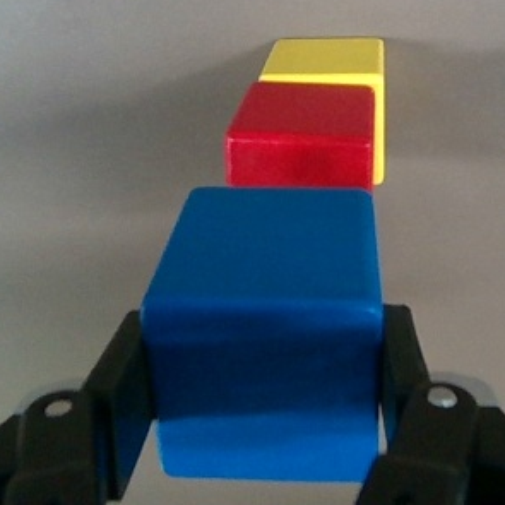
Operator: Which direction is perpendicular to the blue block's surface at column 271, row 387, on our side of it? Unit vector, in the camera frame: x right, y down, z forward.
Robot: [-0.13, 0.48, -0.87]
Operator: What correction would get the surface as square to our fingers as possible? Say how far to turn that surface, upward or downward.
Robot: turn it 9° up
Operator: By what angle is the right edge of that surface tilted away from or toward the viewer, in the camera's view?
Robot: 7° toward
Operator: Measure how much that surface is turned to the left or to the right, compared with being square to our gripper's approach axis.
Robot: 4° left
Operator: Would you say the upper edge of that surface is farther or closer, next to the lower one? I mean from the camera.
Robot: closer
